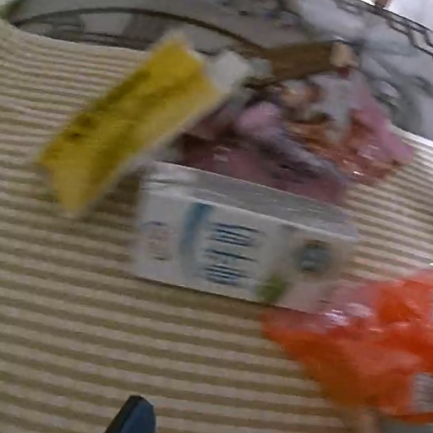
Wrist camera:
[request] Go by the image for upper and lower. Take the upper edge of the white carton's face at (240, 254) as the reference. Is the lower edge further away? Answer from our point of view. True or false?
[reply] True
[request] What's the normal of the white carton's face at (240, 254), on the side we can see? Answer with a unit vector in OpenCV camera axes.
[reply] x=-0.05, y=0.46, z=-0.88
